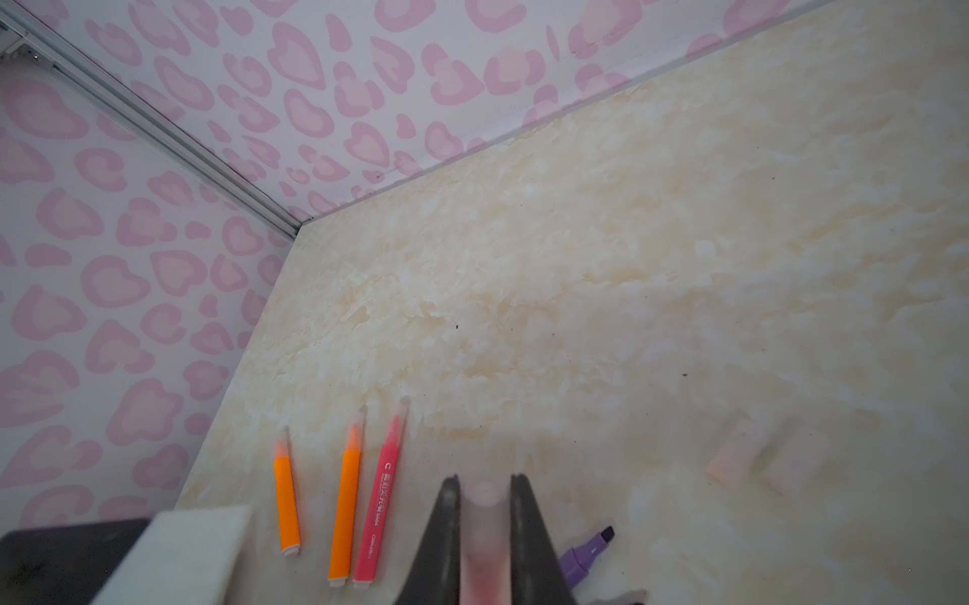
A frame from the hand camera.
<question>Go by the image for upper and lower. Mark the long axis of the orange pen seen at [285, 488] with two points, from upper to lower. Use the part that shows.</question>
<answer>[280, 427] and [291, 556]</answer>
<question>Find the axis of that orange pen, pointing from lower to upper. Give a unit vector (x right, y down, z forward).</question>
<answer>[-0.49, -0.50, 0.71]</answer>
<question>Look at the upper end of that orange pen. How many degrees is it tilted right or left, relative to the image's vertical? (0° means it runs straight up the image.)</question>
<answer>Left by 5°.</answer>
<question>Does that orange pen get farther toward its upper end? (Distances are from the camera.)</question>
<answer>Yep.</answer>
